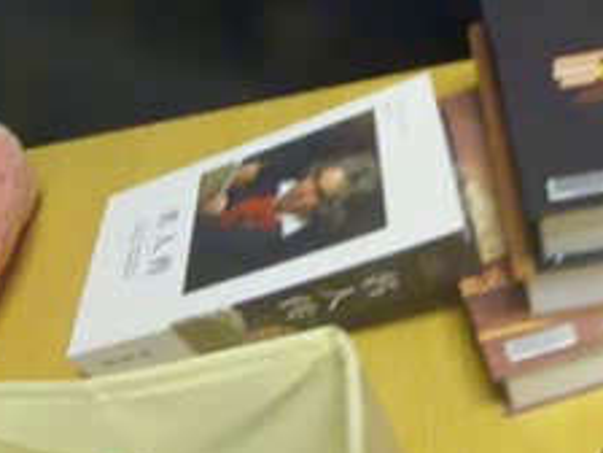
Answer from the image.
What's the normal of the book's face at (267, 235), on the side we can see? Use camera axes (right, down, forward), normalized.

[-0.46, -0.65, -0.61]

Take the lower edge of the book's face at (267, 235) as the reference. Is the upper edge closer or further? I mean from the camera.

Further.

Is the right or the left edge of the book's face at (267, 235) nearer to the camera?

The right edge.

